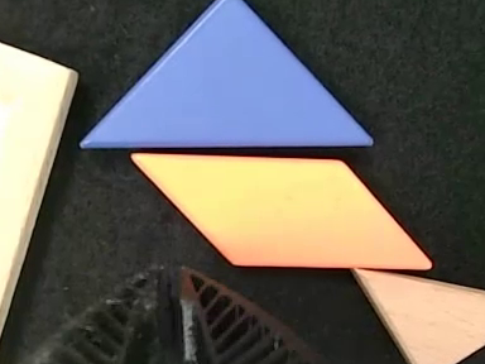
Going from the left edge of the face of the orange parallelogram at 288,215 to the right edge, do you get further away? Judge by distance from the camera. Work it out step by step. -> Normal (right, down, forward): (0.10, 0.11, -0.99)
Result: yes
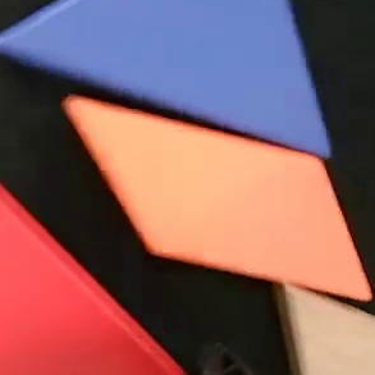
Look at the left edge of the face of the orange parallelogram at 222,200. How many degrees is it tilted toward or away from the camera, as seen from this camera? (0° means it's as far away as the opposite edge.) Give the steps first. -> Normal (right, down, forward): (0.30, 0.28, -0.91)
Result: toward by 21 deg
